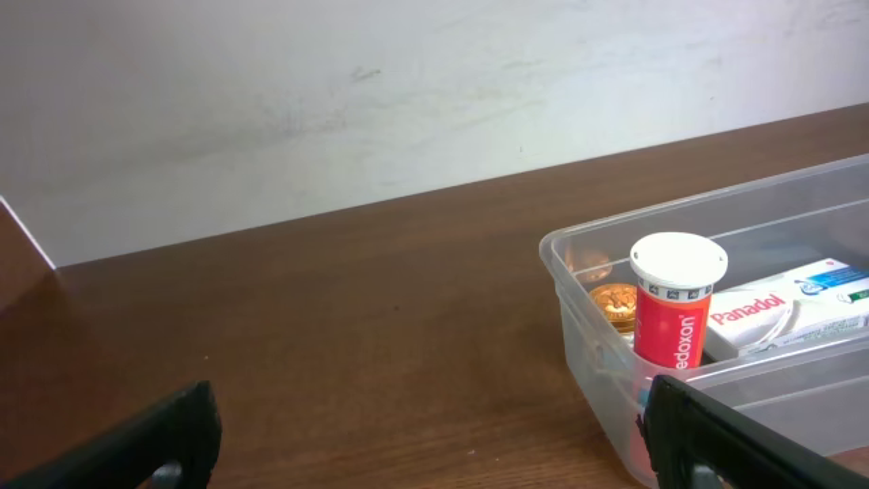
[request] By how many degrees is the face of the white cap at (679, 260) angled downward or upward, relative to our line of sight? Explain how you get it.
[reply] Normal (right, down, forward): x=-0.18, y=-0.80, z=-0.57
Result: 52° up
